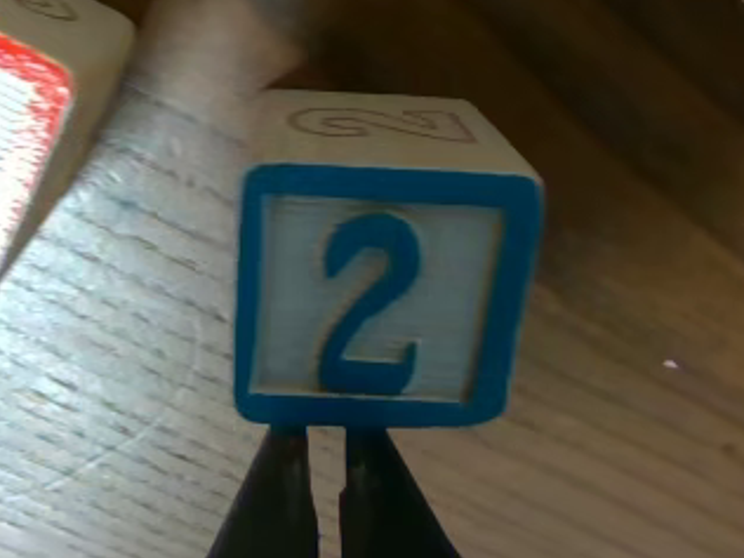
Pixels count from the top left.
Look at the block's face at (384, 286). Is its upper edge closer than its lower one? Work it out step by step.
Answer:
Normal (right, down, forward): [0.11, 0.43, -0.90]
Result: yes
